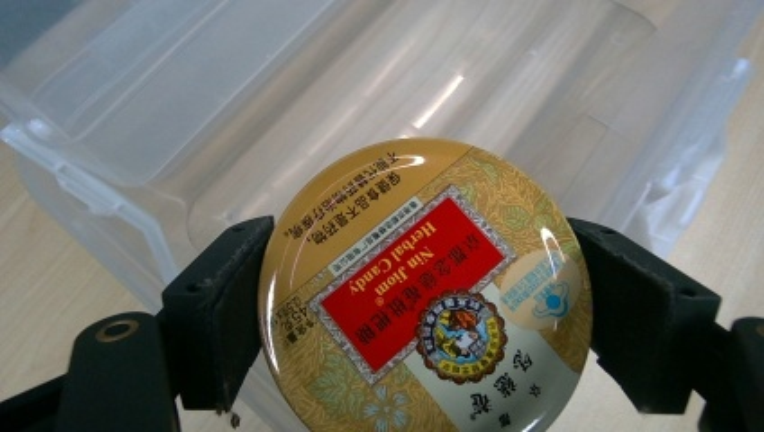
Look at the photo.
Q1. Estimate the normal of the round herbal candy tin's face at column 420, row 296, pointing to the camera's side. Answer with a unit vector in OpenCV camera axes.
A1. x=0.01, y=-0.21, z=-0.98

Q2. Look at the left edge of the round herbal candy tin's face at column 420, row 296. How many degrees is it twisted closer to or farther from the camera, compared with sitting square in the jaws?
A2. 1° closer to the camera.

